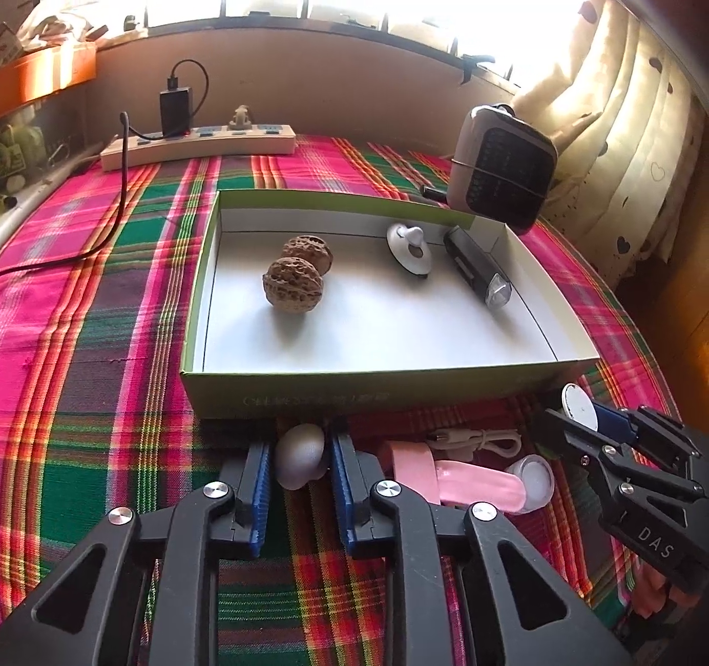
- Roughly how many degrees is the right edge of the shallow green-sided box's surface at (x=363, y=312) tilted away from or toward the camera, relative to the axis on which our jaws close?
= Away from the camera by 5°
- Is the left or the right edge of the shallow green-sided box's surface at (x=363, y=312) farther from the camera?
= The right edge
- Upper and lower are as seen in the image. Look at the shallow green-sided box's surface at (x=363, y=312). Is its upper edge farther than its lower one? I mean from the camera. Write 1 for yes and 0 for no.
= 1
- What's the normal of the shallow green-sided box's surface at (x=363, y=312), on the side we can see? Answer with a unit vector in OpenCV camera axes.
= (0.24, -0.63, -0.74)
